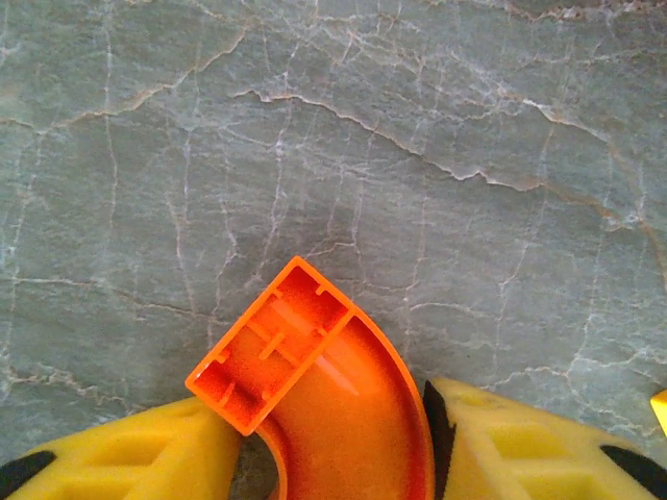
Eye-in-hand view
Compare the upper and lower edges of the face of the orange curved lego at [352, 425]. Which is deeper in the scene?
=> lower
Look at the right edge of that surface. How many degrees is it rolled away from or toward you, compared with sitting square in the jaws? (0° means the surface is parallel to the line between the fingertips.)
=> away by 1°
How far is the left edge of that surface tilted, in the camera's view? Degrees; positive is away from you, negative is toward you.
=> -3
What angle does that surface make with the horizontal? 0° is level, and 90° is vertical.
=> 7°
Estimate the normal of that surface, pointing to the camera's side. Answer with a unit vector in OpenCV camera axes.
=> [0.00, 0.07, -1.00]
